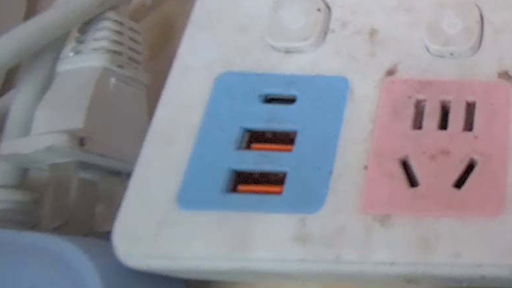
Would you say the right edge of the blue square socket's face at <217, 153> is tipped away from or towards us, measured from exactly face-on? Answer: Towards
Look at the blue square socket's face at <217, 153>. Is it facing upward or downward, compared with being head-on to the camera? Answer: Up
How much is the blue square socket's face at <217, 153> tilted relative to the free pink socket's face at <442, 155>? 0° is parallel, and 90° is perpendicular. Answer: 1 degree
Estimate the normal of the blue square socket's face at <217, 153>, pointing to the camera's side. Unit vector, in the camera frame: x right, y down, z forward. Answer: x=-0.50, y=-0.35, z=-0.79
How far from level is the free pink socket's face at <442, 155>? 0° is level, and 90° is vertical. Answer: 1 degree
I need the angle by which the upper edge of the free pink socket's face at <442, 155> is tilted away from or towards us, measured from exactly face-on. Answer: Away by 19 degrees
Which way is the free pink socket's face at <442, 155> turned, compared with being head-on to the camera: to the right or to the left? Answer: Left
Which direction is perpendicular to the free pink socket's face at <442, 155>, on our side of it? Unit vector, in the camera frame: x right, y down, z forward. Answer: x=-0.50, y=-0.34, z=-0.79
